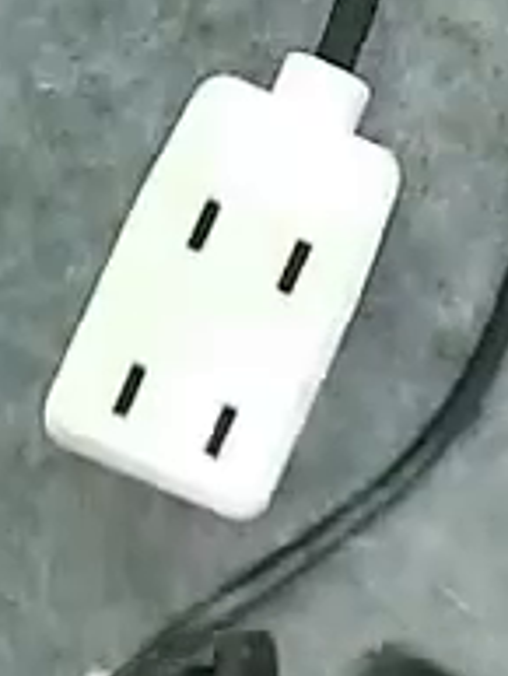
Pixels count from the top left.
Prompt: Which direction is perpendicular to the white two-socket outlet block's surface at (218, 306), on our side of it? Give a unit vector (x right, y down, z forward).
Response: (-0.05, -0.06, -1.00)

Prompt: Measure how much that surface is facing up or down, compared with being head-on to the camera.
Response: 4 degrees up

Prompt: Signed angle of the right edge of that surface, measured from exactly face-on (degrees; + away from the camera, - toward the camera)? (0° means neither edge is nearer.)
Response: -4

